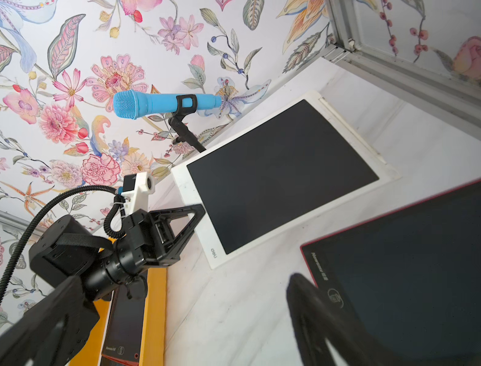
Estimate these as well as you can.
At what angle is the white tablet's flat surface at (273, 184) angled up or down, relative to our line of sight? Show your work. Normal (right, down, forward): (-0.08, -0.37, -0.93)
Result: 21 degrees up
